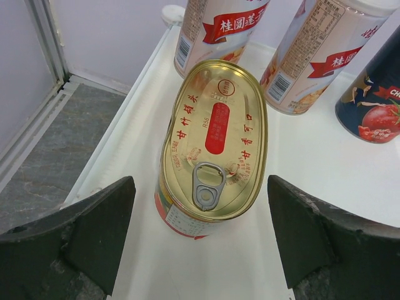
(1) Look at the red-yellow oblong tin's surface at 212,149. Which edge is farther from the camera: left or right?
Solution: right
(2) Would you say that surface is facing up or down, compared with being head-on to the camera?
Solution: up
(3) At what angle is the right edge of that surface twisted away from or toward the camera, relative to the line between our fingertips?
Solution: away by 16 deg
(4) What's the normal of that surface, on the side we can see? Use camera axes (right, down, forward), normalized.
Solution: [0.26, -0.53, -0.81]
